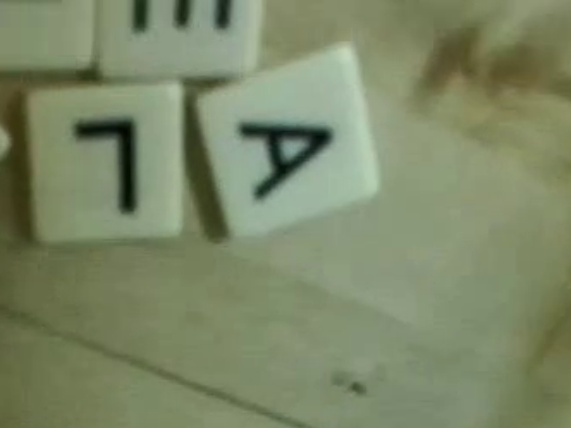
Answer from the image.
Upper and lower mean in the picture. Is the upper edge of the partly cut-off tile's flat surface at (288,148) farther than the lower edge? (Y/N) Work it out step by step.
Normal (right, down, forward): (0.17, 0.29, -0.94)
Result: N
